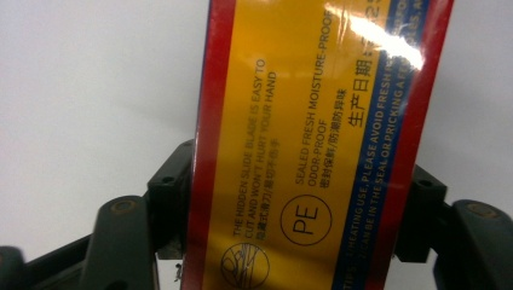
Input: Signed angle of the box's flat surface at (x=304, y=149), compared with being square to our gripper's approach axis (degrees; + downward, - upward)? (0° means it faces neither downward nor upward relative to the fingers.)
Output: -7
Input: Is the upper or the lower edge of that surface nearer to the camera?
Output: upper
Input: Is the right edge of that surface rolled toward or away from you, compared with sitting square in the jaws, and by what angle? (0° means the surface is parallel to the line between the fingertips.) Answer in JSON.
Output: {"direction": "toward", "degrees": 6}
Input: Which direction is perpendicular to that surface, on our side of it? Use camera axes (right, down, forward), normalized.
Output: (-0.11, 0.19, -0.98)
